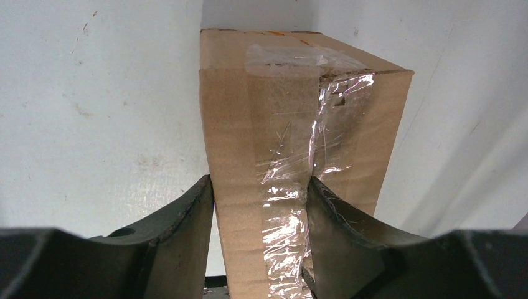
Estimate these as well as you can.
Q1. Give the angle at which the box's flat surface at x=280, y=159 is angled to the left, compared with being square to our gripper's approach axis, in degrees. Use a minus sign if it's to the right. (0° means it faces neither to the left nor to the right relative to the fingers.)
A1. -13

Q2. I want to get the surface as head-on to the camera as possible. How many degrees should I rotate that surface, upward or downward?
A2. Turn it upward by 32 degrees

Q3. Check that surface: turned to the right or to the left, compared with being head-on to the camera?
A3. To the right

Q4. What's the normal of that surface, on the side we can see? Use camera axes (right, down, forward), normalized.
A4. x=0.21, y=0.48, z=-0.85

